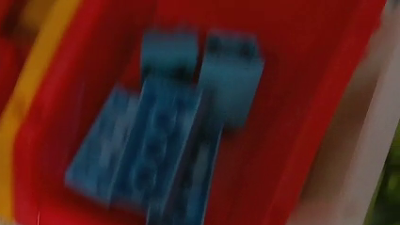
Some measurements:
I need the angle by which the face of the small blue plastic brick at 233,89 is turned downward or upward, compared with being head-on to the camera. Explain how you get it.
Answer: Normal (right, down, forward): [-0.02, 0.44, -0.90]
Result: down by 23°
